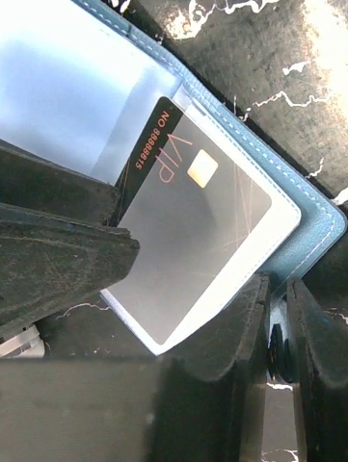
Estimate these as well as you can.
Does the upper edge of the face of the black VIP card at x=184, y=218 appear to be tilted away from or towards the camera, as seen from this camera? towards
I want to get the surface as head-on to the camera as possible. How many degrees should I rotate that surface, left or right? turn it 38° right
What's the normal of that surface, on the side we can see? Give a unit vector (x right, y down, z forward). [-0.62, 0.25, -0.75]
